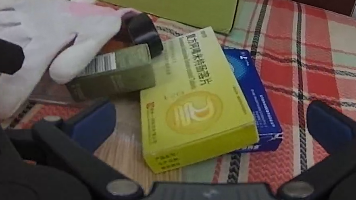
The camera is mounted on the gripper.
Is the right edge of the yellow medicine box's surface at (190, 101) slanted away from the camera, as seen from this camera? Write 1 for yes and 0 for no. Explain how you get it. Normal (right, down, forward): (-0.29, -0.70, -0.65)
Result: 0
